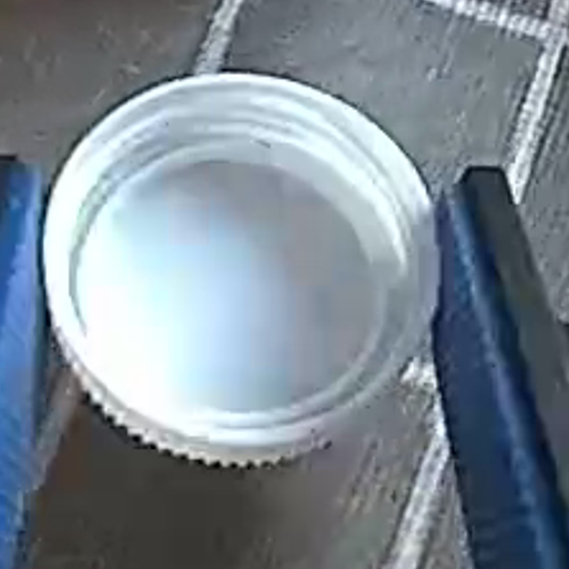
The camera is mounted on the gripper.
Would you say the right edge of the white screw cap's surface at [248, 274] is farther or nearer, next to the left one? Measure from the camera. Farther.
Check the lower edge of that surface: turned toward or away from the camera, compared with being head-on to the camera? Toward.
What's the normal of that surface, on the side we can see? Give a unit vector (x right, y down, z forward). x=0.26, y=-0.28, z=-0.92
